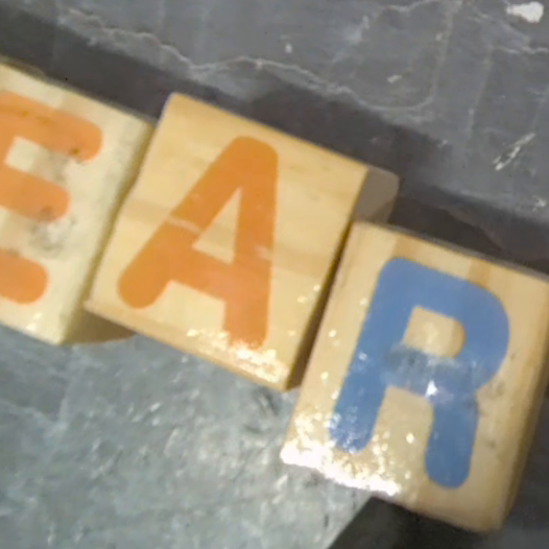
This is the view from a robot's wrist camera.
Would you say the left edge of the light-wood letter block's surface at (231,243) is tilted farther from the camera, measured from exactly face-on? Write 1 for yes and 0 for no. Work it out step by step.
Normal (right, down, forward): (-0.46, -0.01, -0.89)
Result: 1
